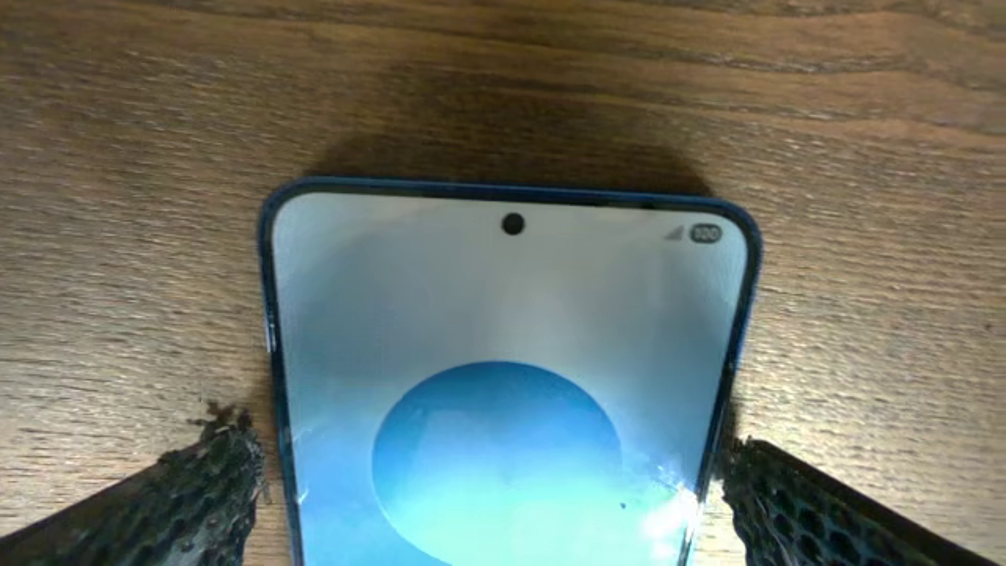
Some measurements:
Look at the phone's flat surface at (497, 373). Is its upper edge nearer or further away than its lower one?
Nearer.
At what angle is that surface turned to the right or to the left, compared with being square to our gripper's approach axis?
To the right by 1 degree.
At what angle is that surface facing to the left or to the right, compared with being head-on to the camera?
0 degrees.
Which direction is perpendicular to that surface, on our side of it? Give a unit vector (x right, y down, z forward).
[0.02, 0.31, -0.95]
